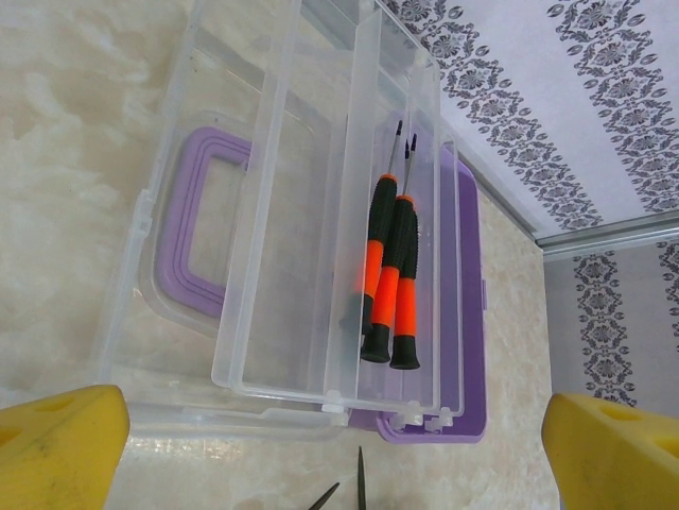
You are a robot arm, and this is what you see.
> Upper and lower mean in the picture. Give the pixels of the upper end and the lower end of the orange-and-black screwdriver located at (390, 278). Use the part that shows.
(406, 195) and (373, 362)
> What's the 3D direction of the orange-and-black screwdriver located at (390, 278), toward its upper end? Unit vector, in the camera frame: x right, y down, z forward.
(0.23, -0.87, 0.43)
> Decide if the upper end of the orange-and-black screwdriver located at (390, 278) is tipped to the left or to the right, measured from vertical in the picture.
To the right
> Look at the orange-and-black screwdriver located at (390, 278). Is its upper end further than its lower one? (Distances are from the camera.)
Yep
